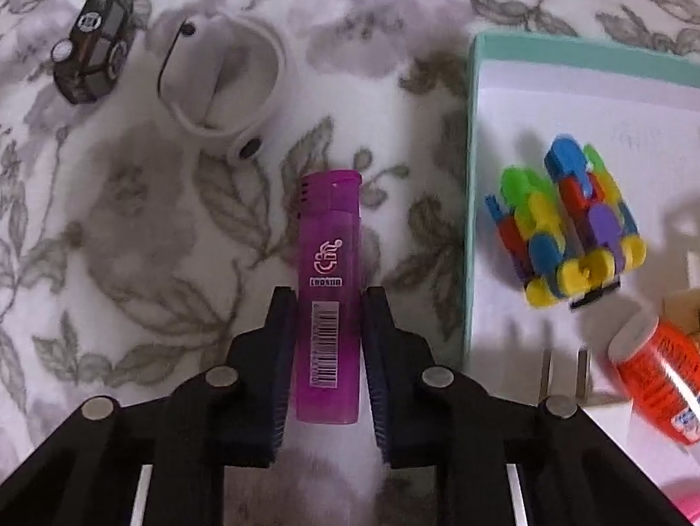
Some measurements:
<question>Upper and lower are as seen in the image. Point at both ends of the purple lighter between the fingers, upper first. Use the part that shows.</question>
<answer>x=330, y=168 and x=326, y=425</answer>
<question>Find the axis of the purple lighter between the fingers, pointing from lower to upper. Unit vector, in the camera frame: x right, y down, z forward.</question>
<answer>[0.00, -0.97, 0.23]</answer>
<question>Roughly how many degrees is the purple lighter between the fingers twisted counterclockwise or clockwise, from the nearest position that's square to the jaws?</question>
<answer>1° clockwise</answer>
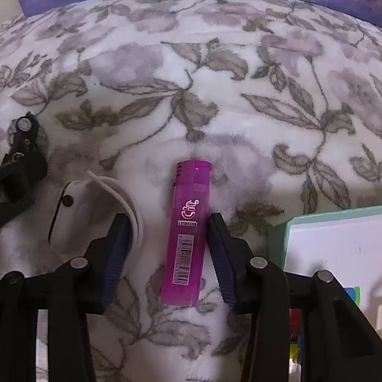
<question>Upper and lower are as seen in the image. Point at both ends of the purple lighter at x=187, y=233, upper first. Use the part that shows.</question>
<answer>x=194, y=160 and x=178, y=305</answer>
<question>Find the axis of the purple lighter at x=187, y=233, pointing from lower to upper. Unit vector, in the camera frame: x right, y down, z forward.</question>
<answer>[0.09, -0.96, 0.27]</answer>
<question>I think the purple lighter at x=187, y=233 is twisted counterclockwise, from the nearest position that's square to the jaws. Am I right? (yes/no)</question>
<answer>No</answer>
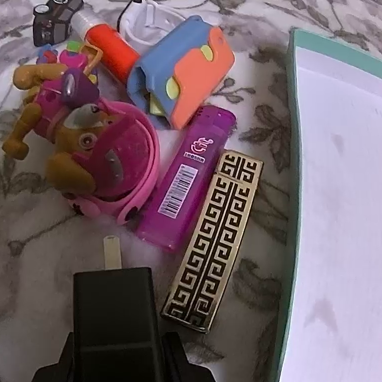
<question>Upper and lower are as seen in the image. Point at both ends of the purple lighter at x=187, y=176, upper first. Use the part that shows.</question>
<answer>x=220, y=106 and x=154, y=245</answer>
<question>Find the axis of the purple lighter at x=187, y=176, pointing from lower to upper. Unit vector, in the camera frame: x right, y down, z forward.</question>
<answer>[0.39, -0.82, 0.43]</answer>
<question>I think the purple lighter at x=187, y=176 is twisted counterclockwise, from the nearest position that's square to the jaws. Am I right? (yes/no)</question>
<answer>No</answer>
